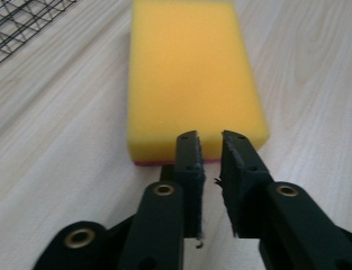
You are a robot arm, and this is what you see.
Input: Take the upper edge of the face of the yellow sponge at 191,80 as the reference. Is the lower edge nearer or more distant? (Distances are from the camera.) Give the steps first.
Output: Normal (right, down, forward): [0.04, -0.44, -0.90]
Result: Nearer.
